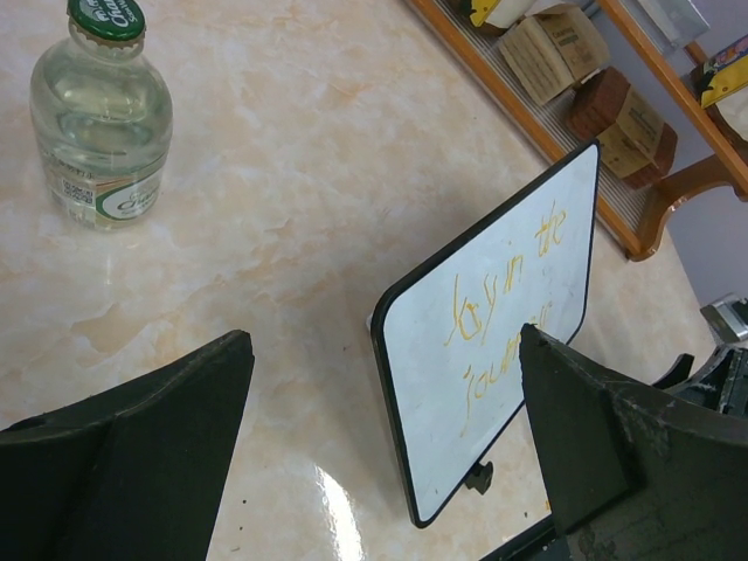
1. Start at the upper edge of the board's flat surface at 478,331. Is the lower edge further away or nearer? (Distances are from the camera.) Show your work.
Normal (right, down, forward): x=0.72, y=0.26, z=-0.64
Result: Further away.
